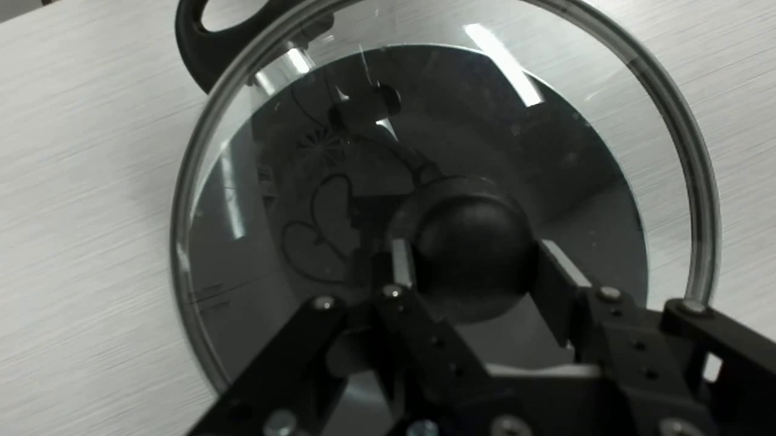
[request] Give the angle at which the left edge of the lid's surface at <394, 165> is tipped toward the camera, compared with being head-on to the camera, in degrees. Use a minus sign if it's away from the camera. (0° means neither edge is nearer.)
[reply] 3
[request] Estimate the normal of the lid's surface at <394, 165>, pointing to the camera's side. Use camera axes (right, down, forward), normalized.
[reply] (0.04, 0.04, -1.00)
